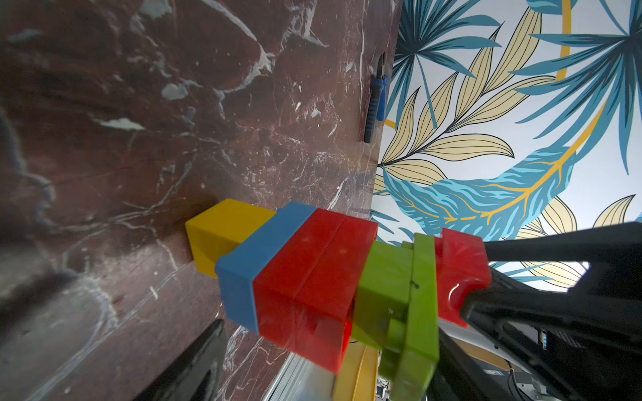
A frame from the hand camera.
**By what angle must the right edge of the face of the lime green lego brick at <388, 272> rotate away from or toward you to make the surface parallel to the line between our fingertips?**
Turn it 1° toward me.

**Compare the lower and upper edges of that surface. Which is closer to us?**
The lower edge.

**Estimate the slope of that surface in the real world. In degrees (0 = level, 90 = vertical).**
89°.

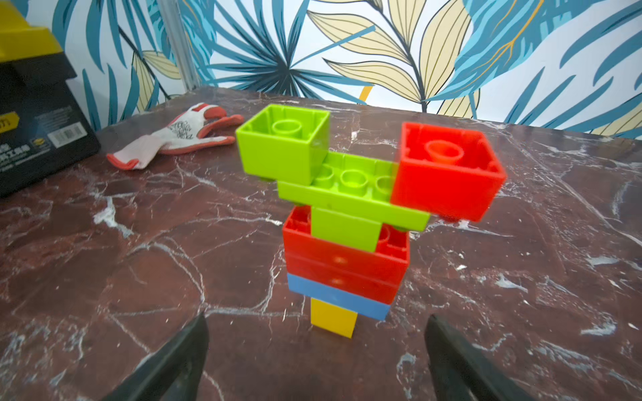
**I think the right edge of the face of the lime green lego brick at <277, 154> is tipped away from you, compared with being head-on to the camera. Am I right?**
No.

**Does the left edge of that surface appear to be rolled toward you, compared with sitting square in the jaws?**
No.

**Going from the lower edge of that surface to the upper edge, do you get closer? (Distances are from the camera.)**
Yes.

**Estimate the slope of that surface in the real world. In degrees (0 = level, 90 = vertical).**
89°.

